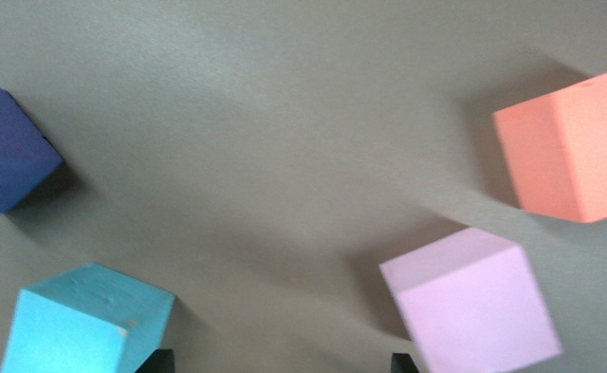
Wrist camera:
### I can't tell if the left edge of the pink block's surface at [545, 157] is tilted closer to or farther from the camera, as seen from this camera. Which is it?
Farther.

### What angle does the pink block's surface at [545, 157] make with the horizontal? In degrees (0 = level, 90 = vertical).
86°.

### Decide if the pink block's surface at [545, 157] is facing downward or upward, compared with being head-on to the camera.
Down.

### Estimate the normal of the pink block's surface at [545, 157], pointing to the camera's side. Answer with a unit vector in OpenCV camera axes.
[-0.93, 0.33, 0.14]

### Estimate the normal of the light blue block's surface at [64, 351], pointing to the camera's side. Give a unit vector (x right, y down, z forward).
[-0.06, 0.02, -1.00]

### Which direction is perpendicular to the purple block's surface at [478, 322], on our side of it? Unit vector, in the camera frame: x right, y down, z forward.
[-0.07, 0.02, -1.00]

